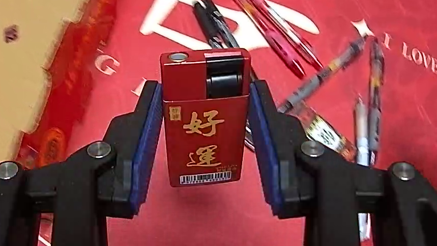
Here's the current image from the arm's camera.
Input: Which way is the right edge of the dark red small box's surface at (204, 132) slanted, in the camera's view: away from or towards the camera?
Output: Away
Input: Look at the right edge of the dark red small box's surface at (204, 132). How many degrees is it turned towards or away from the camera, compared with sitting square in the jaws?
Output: Away by 7 degrees
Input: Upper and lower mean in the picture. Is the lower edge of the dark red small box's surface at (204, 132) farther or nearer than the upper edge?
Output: Farther
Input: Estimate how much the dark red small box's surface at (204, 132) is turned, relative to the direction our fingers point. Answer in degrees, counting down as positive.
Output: 3
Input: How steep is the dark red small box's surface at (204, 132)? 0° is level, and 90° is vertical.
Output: 59 degrees
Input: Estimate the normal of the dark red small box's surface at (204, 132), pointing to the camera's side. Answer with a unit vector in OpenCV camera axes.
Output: (0.17, 0.62, -0.76)
